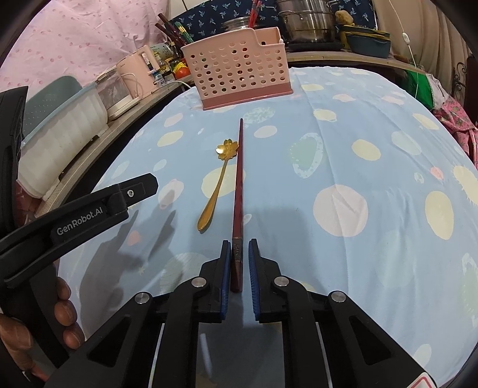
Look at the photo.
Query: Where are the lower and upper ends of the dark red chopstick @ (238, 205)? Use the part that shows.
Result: (236, 292) and (241, 118)
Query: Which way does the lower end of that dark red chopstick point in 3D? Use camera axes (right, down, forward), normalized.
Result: x=-0.02, y=0.73, z=-0.68
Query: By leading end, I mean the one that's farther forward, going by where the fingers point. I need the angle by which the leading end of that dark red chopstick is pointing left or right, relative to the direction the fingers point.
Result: 1° right
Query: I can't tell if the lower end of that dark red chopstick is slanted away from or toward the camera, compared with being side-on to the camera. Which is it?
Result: toward the camera
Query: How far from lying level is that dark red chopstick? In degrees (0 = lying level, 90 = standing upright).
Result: 1°
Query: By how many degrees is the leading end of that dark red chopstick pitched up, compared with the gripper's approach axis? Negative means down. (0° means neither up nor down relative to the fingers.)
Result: 34
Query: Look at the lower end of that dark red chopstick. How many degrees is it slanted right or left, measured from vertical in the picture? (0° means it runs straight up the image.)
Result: 2° left
